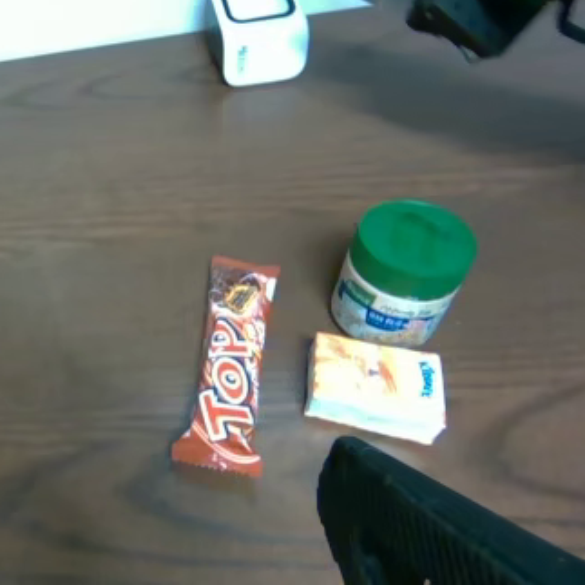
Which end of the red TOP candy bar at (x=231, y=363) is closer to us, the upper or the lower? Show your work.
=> Ends: upper (x=244, y=260); lower (x=217, y=470)
Axis, lower to upper (right, down, forward): x=0.05, y=-0.79, z=0.61
Result: Lower.
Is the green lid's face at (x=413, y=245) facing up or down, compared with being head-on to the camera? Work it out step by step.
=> Normal (right, down, forward): x=0.13, y=-0.59, z=-0.80
Result: Up.
